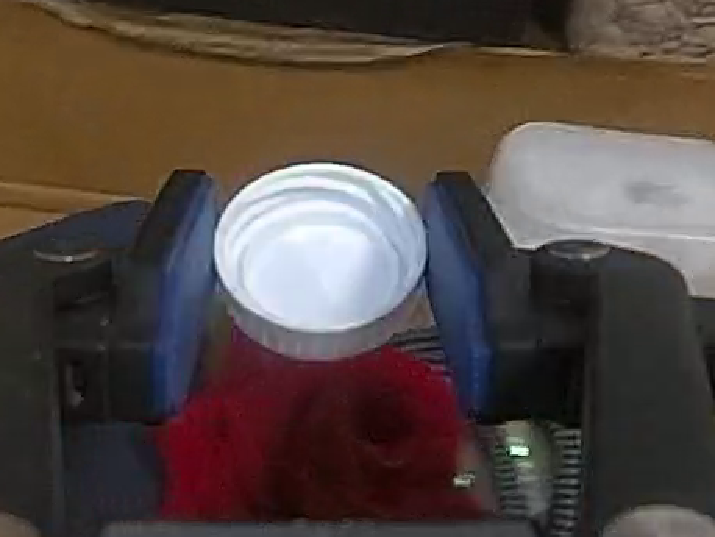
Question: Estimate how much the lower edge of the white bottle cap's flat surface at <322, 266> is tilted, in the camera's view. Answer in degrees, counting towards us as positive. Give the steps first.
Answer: Normal (right, down, forward): [-0.01, -0.41, -0.91]
Result: 24

